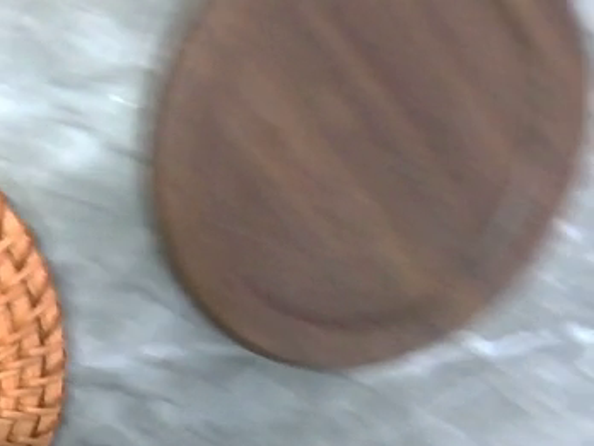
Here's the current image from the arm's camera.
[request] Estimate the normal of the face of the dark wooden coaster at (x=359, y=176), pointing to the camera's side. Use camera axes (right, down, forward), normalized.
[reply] (0.37, 0.04, -0.93)
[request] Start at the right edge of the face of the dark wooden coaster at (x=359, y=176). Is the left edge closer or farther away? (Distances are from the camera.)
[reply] Closer.
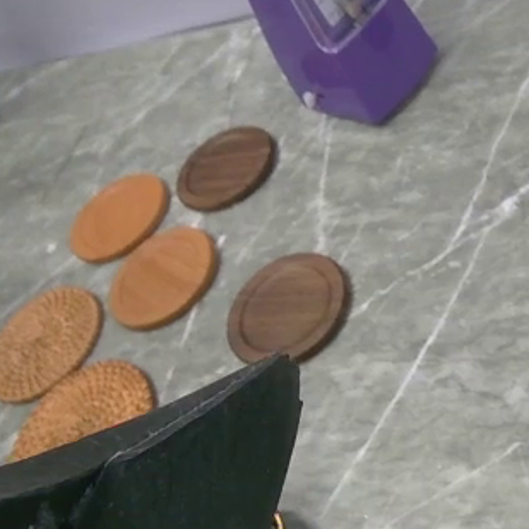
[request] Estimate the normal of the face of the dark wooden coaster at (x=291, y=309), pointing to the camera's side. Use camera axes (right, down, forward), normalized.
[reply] (-0.54, -0.54, -0.65)
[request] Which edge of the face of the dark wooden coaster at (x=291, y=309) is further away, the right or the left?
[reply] The left edge.
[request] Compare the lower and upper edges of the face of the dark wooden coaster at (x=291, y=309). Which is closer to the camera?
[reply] The lower edge.
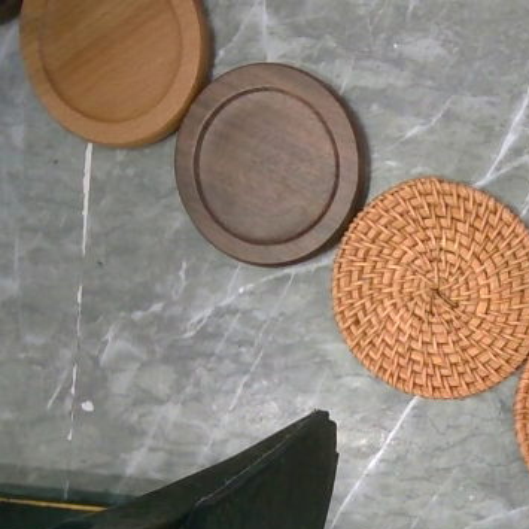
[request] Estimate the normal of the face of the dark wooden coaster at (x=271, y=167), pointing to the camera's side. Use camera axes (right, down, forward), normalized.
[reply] (-0.45, -0.02, -0.89)
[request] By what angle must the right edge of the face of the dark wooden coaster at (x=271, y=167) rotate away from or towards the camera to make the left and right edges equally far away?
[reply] Turn it 26 degrees away from the camera.
